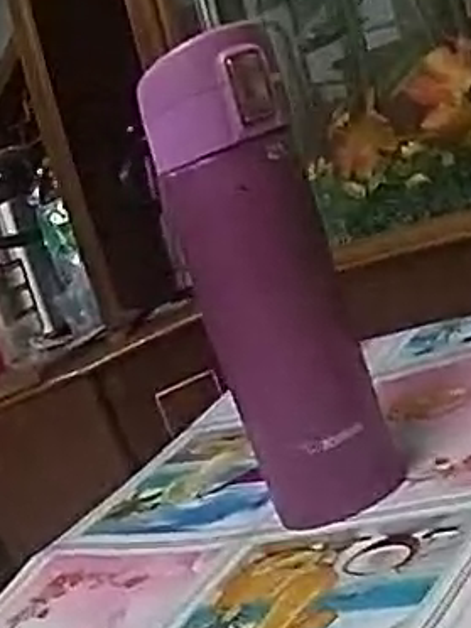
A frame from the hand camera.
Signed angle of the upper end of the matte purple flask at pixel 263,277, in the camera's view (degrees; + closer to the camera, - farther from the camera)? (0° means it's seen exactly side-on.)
10
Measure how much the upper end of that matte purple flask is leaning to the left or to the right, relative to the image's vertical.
18° left.
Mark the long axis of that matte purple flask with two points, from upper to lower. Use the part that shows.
192,35 and 349,518
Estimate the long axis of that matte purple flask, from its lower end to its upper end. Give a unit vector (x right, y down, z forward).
[-0.36, -0.92, -0.18]
